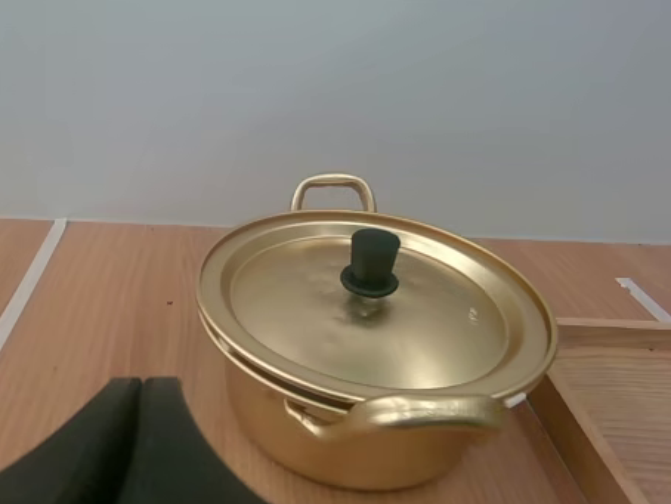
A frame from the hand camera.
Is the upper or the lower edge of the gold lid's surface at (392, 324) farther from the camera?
The upper edge
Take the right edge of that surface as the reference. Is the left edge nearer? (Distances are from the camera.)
Yes
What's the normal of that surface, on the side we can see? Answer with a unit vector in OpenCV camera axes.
(0.11, -0.88, -0.47)
